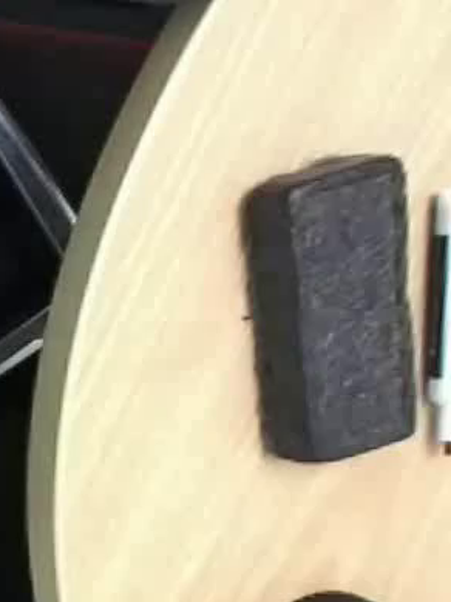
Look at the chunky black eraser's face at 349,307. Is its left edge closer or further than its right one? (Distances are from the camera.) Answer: Closer
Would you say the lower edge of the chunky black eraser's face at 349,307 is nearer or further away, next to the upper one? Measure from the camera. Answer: Further away
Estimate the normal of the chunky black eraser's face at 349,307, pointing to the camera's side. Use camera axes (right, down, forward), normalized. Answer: [0.55, 0.13, -0.83]
